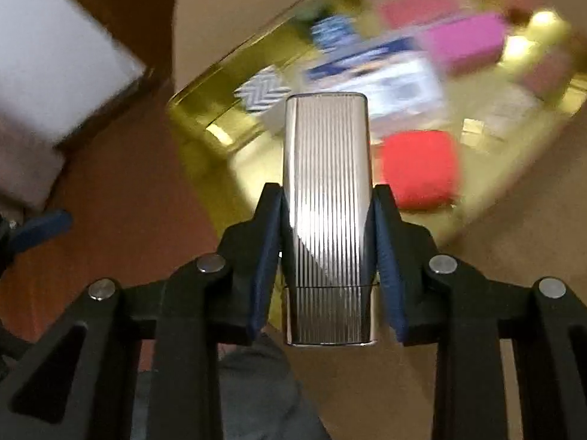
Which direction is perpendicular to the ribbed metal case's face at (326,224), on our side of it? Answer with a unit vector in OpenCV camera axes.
[-0.11, -0.09, -0.99]
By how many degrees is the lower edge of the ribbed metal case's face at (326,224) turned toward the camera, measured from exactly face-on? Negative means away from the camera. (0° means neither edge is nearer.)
4
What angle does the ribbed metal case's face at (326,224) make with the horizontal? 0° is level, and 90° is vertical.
18°
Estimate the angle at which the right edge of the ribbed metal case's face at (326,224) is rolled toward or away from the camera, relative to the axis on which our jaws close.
1° toward
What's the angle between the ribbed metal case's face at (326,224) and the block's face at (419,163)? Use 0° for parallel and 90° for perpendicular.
10°
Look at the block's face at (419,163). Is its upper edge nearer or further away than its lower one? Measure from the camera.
Further away
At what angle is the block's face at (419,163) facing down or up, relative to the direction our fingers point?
39° up
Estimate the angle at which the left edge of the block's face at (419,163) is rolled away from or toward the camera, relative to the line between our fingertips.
11° away
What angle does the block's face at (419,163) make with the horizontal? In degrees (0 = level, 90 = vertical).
10°
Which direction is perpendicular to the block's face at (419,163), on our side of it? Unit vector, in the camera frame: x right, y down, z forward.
[-0.27, -0.08, -0.96]
